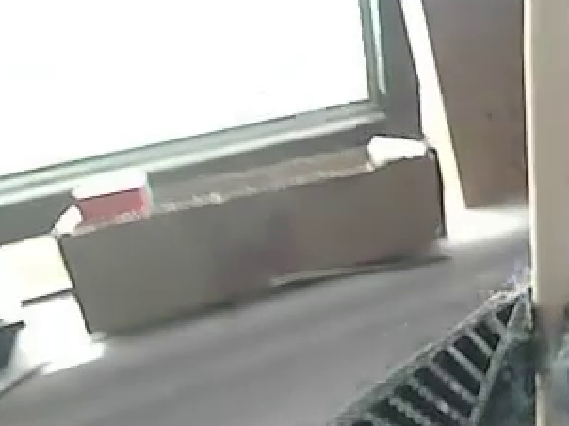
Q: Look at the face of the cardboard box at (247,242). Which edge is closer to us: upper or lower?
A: The upper edge
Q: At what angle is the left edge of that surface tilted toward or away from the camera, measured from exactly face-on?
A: Toward the camera by 6°
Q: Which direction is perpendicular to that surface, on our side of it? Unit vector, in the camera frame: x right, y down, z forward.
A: (0.13, 0.19, -0.97)
